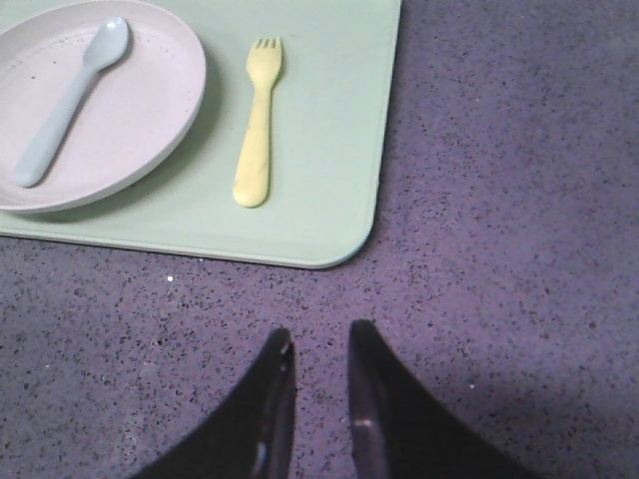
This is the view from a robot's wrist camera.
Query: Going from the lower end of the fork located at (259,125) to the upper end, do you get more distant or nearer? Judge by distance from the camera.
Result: More distant
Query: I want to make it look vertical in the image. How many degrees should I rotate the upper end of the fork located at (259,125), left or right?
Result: Turn it left by 6°
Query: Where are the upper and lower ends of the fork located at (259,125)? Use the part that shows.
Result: (269,36) and (249,207)
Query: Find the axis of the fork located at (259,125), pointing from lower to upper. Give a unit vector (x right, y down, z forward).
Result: (0.03, -0.88, 0.48)
